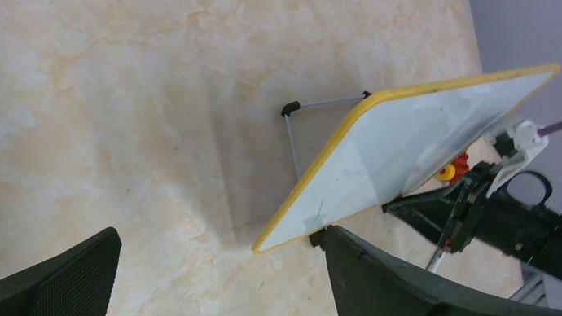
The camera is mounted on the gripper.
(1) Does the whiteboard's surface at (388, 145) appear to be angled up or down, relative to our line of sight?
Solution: Down
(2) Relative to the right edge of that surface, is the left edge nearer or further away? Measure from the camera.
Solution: Nearer
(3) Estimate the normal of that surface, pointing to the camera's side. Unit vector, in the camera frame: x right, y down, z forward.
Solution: [0.53, 0.73, -0.43]
